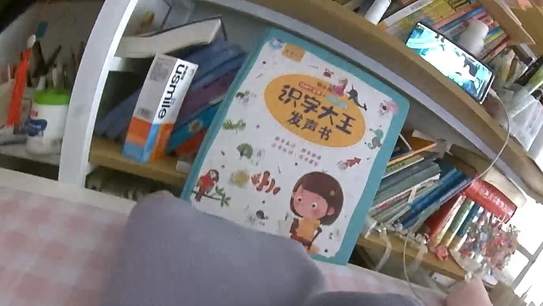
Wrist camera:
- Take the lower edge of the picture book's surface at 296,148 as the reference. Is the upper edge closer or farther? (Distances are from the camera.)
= Farther.
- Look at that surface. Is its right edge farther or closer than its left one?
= Farther.
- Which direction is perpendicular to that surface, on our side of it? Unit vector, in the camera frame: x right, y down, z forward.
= (0.15, -0.13, -0.98)
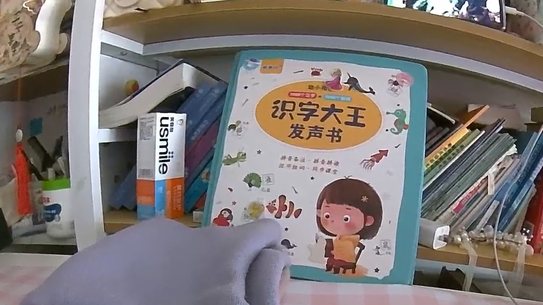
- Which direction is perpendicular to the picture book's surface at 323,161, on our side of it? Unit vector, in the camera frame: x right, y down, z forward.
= (-0.21, -0.33, -0.92)
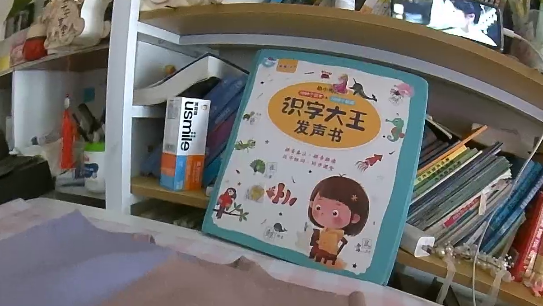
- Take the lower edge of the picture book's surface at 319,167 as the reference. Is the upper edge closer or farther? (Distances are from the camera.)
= Farther.
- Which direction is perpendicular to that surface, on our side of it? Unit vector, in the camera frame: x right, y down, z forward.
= (-0.29, -0.32, -0.90)
